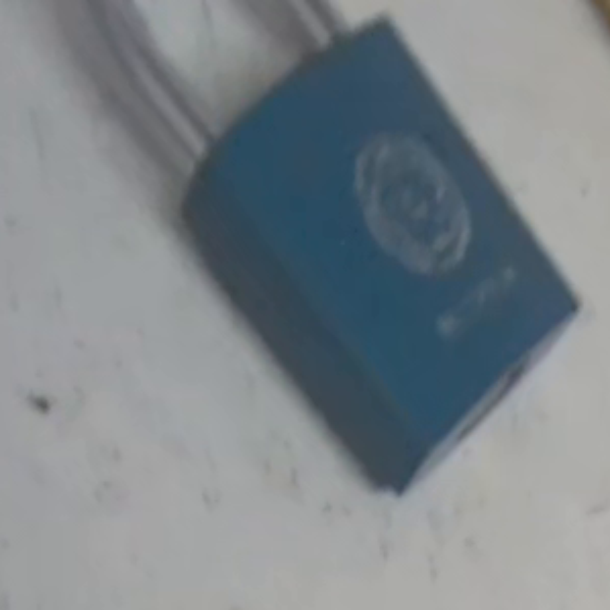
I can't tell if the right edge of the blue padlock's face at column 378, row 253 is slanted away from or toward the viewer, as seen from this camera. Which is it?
Away.
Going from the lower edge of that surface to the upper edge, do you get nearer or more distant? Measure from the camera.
More distant.
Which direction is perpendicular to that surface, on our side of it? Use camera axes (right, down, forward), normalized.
(0.32, -0.52, -0.79)
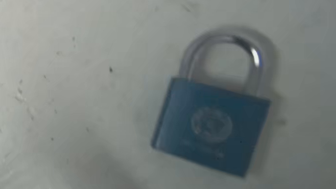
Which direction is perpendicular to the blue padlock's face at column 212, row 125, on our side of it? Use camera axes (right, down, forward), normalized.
(0.06, -0.02, -1.00)
